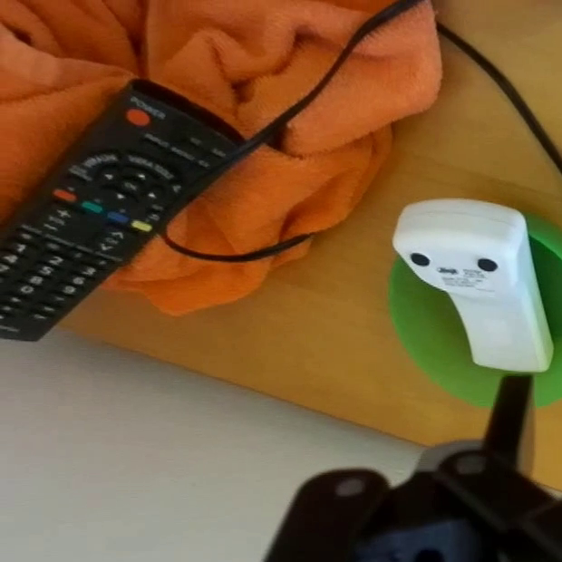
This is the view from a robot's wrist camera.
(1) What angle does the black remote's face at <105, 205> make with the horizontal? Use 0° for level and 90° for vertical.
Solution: 37 degrees.
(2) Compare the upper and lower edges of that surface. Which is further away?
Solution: Lower.
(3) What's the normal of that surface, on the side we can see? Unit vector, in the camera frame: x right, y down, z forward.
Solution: (-0.03, 0.80, -0.60)
